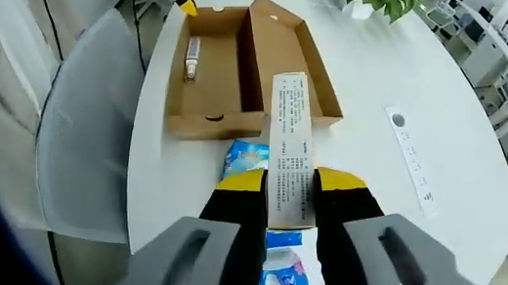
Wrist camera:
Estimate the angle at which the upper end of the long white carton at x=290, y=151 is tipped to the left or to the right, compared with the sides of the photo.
left by 1°
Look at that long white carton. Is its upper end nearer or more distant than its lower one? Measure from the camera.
more distant
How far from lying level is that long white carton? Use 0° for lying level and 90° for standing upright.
0°
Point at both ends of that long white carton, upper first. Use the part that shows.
x=289, y=71 and x=291, y=229
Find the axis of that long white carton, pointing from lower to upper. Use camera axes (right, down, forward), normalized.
x=0.08, y=-0.92, z=0.37
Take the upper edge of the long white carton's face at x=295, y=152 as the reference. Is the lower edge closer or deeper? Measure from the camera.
closer
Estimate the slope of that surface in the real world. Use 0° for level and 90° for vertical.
14°
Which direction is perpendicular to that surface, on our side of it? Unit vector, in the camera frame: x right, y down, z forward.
x=-0.18, y=-0.38, z=-0.91
